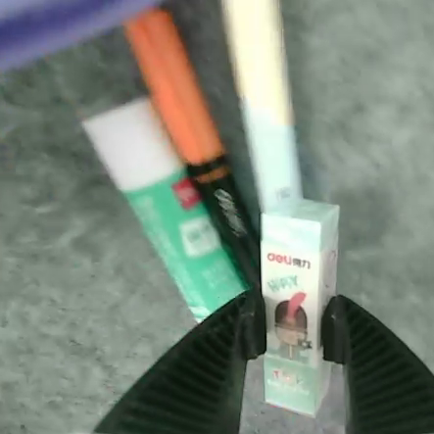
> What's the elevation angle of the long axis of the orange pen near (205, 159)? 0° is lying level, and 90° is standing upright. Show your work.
Ends: lower (260, 284); upper (140, 12)
Axis, upper to lower (right, down, forward): (0.38, 0.87, 0.30)
Up: (-0.27, 0.43, -0.86)
Result: 1°
